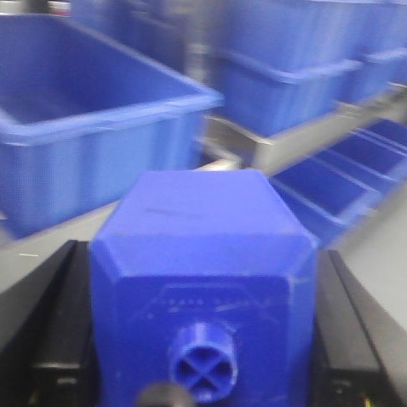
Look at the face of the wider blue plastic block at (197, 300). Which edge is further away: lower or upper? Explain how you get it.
Normal (right, down, forward): [0.04, 0.34, -0.94]
Result: Lower
